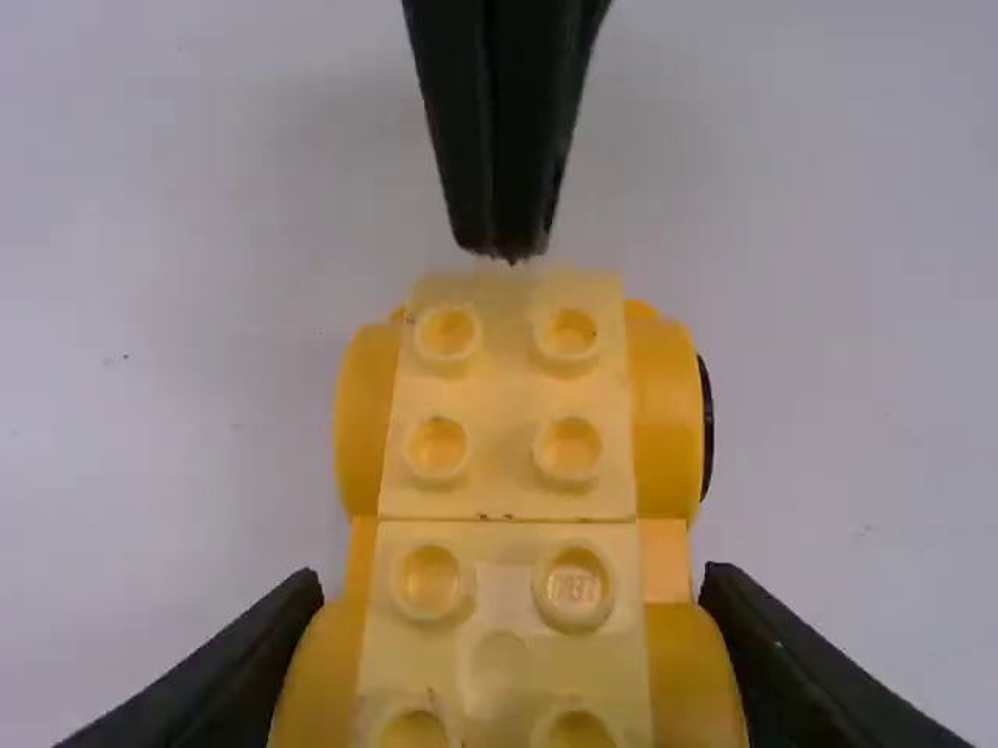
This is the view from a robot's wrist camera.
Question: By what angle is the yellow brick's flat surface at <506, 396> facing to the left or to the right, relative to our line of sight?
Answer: 3 deg to the left

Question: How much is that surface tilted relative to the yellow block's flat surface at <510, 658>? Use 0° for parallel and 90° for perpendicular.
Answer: 0 deg

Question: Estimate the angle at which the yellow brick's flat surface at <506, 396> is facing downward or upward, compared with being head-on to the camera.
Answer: 25 deg upward

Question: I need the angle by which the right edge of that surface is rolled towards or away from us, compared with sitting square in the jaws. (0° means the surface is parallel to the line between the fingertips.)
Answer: 2 deg towards us

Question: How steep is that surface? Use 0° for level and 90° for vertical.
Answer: 2 deg

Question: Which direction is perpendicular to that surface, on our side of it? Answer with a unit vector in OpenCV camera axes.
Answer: [-0.06, -0.46, -0.89]

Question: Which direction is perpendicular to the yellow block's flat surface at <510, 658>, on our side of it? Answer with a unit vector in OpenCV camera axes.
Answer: [-0.06, -0.46, -0.89]

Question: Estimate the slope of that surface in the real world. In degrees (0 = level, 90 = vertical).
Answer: 2 deg

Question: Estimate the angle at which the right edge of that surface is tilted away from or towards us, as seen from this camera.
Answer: 2 deg towards us

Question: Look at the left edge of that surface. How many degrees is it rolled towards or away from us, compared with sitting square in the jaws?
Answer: 2 deg away from us

